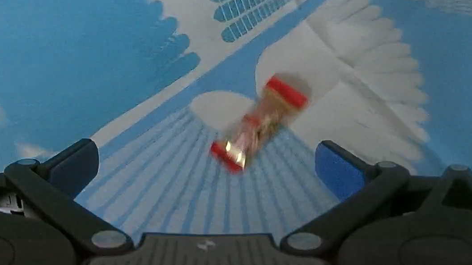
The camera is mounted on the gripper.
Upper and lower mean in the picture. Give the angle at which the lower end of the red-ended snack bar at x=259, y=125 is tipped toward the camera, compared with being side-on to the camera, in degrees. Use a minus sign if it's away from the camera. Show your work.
Ends: lower x=223, y=165; upper x=293, y=84
Axis, upper to lower (right, down, forward): x=-0.66, y=0.75, z=-0.10
Result: 9
